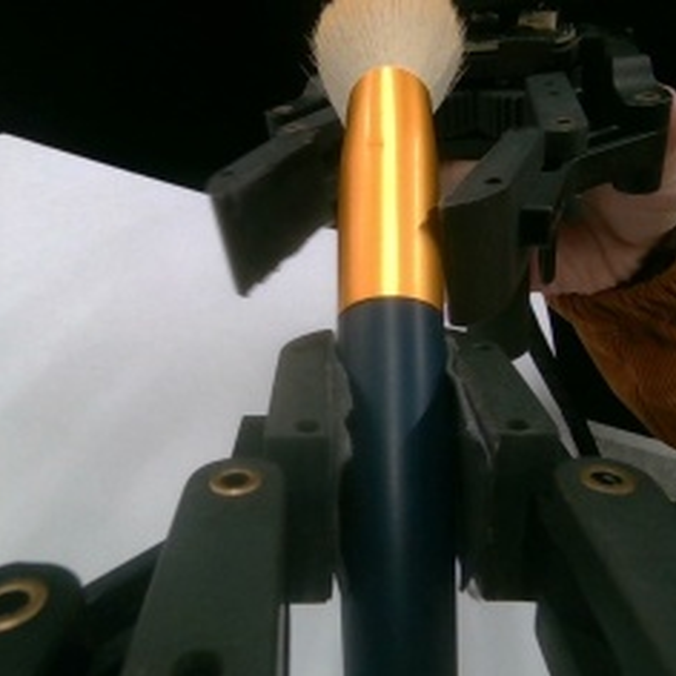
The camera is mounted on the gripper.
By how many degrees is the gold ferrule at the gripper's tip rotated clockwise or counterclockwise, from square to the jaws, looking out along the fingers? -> Clockwise by 4 degrees.
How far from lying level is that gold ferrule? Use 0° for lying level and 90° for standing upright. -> 37 degrees.
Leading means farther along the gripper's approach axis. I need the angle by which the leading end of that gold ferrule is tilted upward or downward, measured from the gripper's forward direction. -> Upward by 50 degrees.
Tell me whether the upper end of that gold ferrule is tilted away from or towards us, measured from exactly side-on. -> Away from us.
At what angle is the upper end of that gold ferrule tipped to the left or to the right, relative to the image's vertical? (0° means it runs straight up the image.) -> To the right by 1 degree.
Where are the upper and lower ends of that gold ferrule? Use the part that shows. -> x=390, y=67 and x=387, y=307
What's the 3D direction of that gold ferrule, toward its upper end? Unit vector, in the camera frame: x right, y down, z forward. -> (0.04, -0.92, 0.39)
